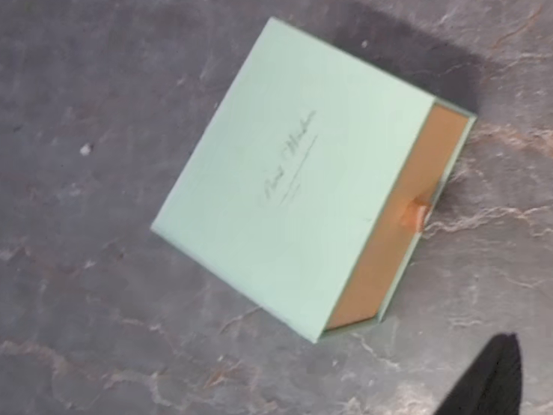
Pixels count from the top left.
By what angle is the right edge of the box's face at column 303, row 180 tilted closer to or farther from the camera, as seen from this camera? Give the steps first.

Normal (right, down, forward): x=-0.70, y=-0.08, z=-0.71
Result: closer by 43°

